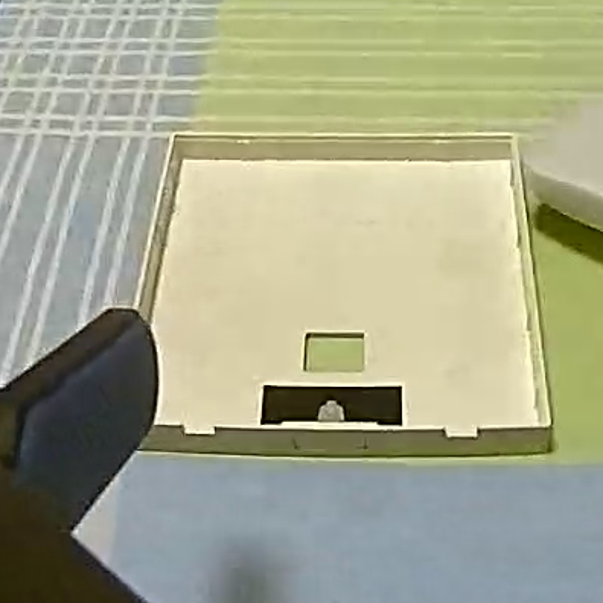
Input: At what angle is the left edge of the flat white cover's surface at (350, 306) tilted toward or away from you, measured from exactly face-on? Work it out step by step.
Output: Normal (right, down, forward): x=-0.08, y=-0.65, z=-0.76
Result: 4 degrees away
